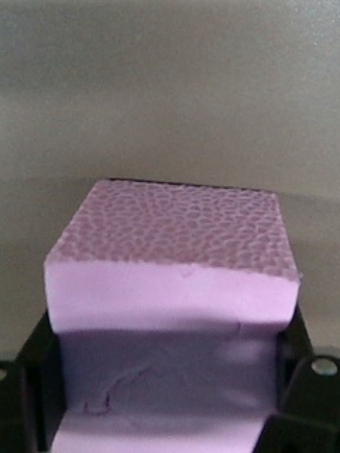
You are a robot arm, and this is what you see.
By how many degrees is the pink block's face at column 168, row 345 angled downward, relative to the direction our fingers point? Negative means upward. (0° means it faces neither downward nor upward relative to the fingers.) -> 4
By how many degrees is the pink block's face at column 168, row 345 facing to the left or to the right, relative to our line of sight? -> 3 deg left
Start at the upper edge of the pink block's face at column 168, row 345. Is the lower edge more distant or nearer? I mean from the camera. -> more distant
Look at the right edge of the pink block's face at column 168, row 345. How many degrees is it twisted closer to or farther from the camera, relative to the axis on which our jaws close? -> 1 deg farther
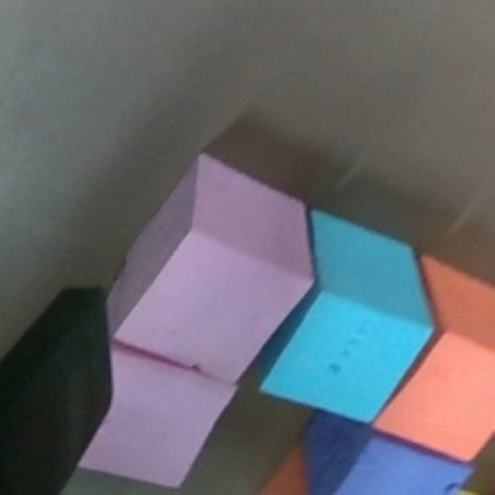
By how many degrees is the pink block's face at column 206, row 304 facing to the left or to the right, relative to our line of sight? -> 0 deg
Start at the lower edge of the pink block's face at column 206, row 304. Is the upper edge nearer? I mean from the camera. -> yep
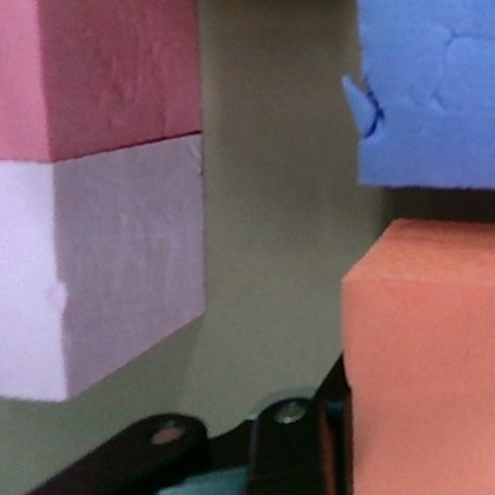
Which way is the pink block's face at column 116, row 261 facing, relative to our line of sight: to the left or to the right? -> right
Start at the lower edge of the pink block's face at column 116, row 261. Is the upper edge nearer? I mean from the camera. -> yep
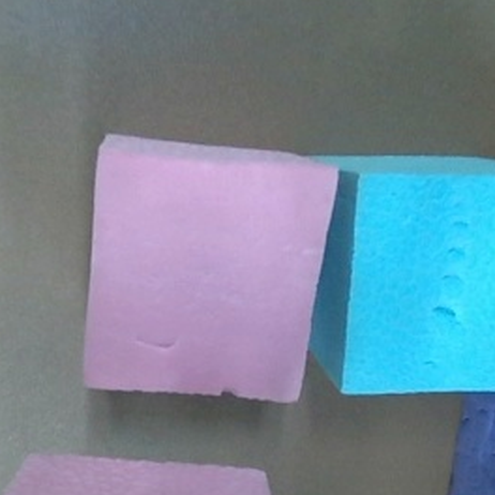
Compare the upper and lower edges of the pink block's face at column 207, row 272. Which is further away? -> lower
